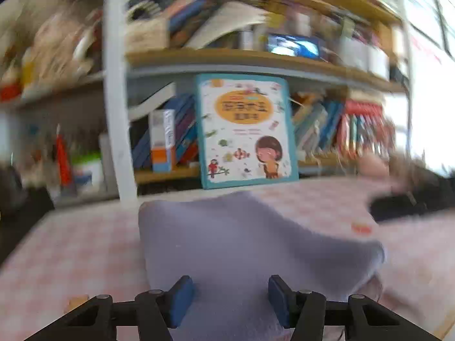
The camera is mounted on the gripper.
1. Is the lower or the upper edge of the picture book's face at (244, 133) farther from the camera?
Upper.
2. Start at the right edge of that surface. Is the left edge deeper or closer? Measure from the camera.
Closer.
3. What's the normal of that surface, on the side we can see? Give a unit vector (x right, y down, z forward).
[0.22, -0.12, -0.97]
